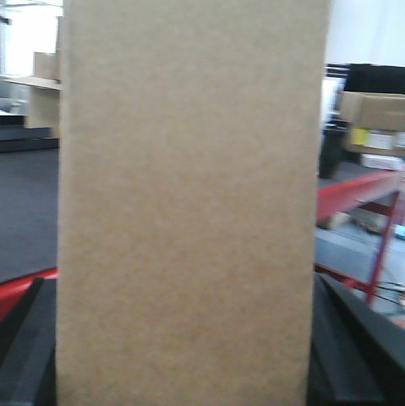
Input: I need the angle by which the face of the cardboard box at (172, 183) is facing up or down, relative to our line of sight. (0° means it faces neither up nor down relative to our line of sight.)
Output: 5° down
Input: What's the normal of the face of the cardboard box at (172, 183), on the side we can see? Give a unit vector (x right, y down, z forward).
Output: (0.14, 0.13, -0.98)
